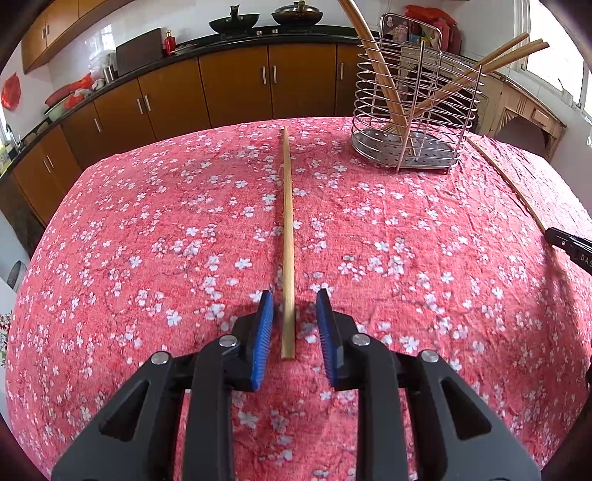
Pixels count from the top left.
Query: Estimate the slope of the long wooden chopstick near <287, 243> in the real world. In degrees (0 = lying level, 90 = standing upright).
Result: 0°
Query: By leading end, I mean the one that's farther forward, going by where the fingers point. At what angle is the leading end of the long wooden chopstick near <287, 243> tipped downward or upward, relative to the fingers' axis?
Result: 36° up
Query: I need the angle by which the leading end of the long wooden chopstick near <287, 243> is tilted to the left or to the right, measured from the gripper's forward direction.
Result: 2° left
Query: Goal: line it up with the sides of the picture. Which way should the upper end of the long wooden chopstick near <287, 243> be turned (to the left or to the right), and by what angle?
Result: turn it 1° right
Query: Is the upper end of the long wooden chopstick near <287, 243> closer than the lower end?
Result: no
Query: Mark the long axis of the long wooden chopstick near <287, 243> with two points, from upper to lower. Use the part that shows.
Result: <287, 126> and <290, 359>
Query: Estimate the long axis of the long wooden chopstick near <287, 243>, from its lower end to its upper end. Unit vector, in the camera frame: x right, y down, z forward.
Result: x=-0.03, y=-0.78, z=0.63
